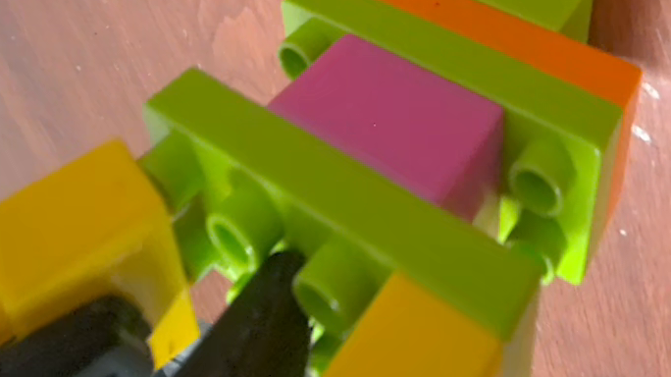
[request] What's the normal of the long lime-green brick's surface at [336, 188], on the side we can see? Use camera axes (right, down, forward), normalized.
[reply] (-0.18, -0.55, -0.82)
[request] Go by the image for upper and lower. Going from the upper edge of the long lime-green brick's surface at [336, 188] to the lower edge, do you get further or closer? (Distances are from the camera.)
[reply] Closer.
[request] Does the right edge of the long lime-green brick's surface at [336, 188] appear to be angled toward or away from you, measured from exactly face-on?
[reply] Toward.
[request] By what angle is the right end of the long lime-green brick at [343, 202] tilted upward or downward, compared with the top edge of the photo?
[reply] Down by 29°.
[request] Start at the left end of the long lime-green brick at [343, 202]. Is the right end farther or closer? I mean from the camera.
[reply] Closer.
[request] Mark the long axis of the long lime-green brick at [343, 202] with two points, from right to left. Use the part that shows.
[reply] [531, 306] and [152, 96]
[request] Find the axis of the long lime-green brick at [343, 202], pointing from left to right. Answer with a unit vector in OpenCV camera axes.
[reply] (0.79, 0.41, -0.46)
